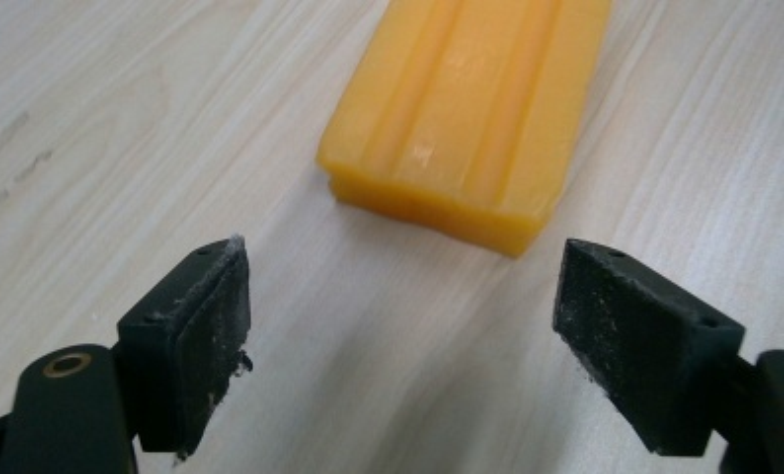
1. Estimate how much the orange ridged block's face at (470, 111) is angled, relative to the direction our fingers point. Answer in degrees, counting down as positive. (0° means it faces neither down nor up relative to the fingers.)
-38
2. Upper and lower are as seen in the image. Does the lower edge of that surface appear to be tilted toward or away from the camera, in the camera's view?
toward
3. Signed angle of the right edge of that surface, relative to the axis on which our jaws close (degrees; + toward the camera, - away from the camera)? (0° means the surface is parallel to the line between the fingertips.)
6
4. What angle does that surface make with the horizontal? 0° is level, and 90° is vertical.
1°
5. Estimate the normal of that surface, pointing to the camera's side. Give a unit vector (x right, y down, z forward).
[-0.05, -0.35, -0.94]
